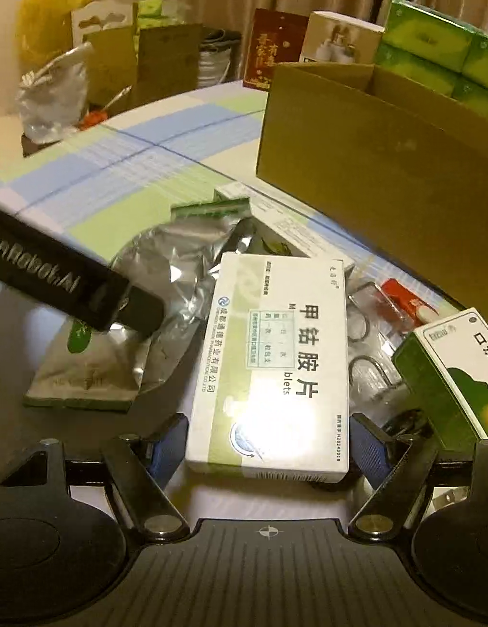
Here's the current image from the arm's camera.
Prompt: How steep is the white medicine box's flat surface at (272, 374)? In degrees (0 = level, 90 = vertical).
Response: 10 degrees

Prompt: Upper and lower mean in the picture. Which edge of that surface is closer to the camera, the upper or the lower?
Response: lower

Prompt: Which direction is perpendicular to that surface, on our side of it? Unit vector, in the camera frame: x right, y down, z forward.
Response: [-0.04, -0.60, -0.80]

